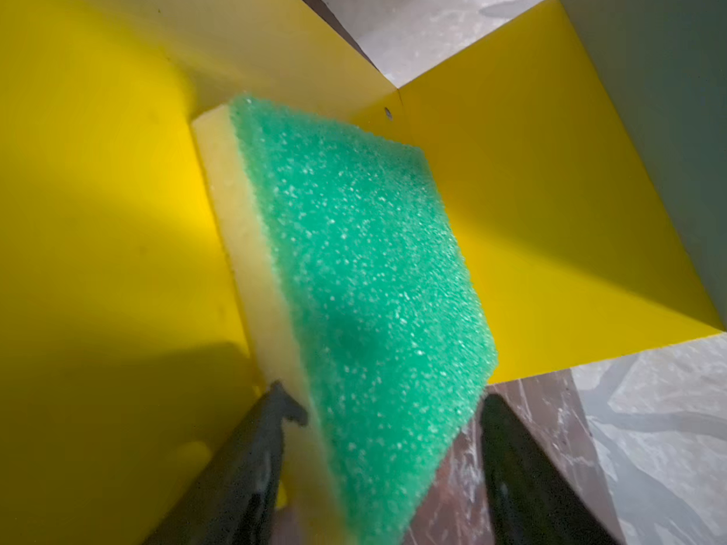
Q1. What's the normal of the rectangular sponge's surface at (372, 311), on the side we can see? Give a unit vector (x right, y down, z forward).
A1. [0.80, -0.29, -0.53]

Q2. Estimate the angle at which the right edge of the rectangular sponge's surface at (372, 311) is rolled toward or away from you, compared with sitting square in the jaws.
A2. 55 deg away from me

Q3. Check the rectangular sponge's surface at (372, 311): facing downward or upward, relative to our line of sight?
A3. upward

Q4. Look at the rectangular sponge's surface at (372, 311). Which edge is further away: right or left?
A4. the right edge

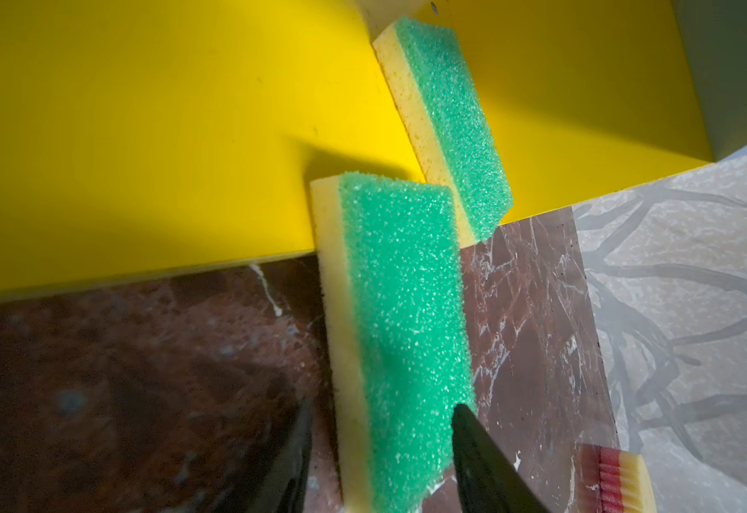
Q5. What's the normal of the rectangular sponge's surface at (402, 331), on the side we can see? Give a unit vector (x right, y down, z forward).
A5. [0.68, -0.08, -0.73]

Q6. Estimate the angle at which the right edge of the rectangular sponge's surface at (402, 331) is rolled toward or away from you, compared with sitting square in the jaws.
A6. 44 deg away from me

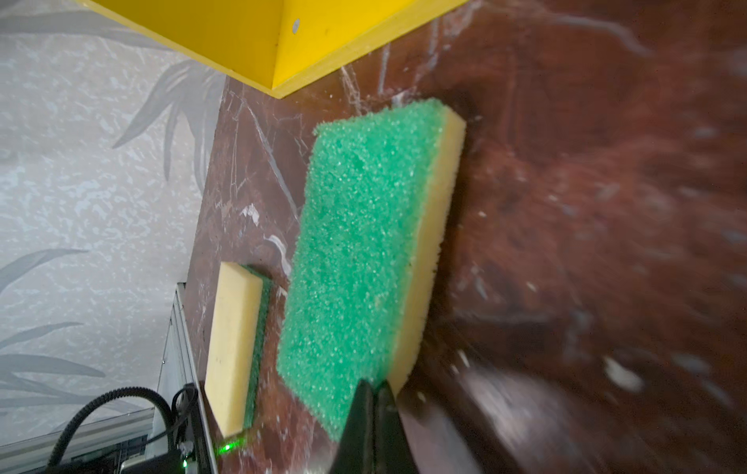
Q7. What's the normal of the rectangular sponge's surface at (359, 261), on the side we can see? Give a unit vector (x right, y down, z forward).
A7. [-0.66, -0.11, -0.74]

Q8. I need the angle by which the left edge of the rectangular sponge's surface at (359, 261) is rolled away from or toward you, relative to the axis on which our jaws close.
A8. 43 deg away from me

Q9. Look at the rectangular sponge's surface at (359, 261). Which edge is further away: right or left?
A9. the left edge

